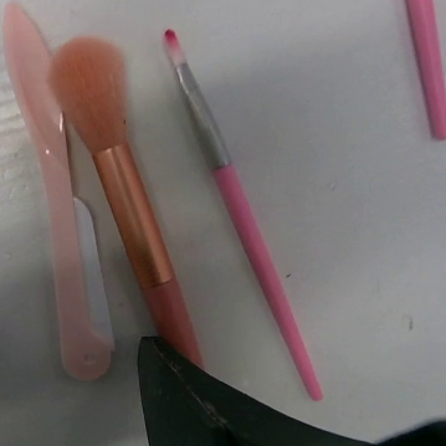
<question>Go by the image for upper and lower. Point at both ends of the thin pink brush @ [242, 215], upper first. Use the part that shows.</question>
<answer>[164, 31] and [317, 400]</answer>
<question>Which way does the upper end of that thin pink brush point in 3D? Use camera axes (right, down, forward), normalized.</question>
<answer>[-0.38, -0.89, -0.25]</answer>
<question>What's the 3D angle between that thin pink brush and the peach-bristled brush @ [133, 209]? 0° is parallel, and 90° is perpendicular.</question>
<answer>6 degrees</answer>
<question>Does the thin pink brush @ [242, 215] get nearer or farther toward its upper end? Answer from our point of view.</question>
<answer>nearer</answer>
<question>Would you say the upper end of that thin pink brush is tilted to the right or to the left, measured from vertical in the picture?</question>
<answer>to the left</answer>
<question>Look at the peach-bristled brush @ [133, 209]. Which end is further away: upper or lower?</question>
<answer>the lower end</answer>
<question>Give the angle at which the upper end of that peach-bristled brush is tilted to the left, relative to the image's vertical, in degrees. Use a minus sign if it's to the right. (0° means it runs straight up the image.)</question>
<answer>19</answer>
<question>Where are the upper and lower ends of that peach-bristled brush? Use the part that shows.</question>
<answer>[72, 39] and [188, 368]</answer>
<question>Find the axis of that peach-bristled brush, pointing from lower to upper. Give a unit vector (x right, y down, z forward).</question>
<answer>[-0.29, -0.93, -0.23]</answer>
